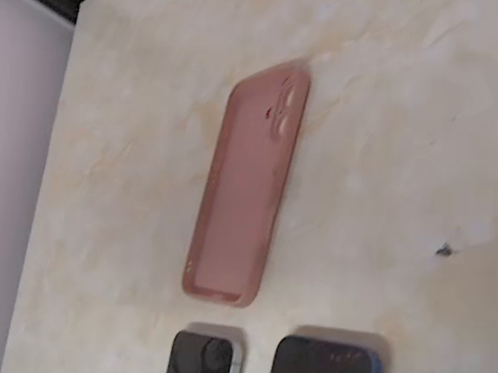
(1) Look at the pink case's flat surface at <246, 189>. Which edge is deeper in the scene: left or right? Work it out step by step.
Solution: Normal (right, down, forward): [-0.72, -0.35, -0.60]
Result: the left edge
